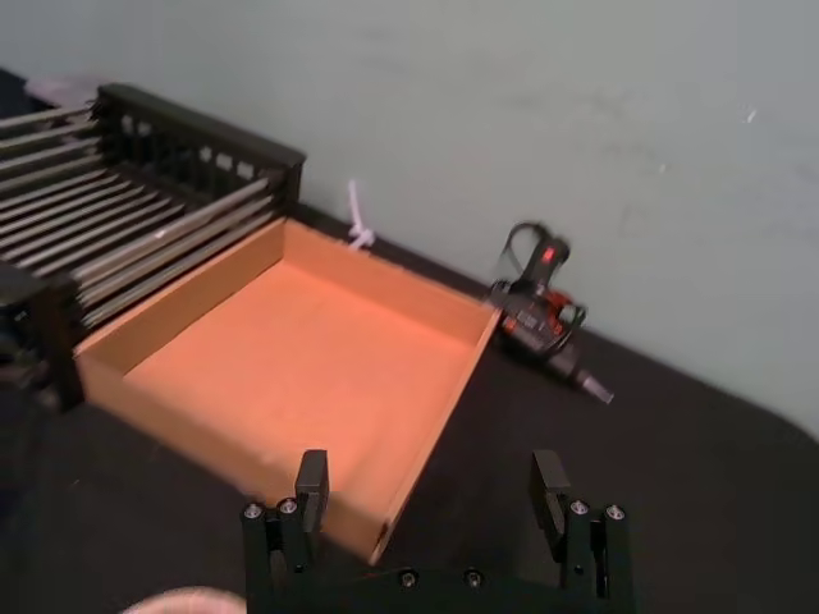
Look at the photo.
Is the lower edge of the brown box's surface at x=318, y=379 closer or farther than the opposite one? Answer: closer
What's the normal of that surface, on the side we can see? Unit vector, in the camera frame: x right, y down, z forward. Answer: (0.20, -0.78, -0.60)
